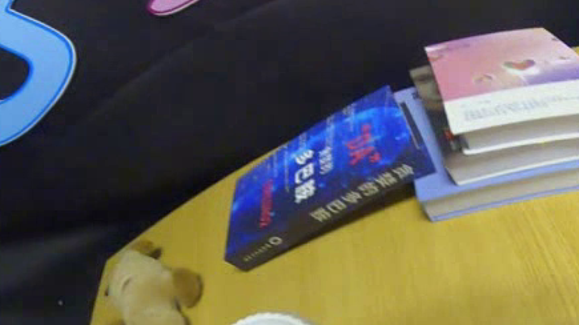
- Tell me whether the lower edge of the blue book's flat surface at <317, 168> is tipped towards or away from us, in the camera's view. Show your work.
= Normal (right, down, forward): x=-0.70, y=-0.59, z=-0.41
Result: Towards
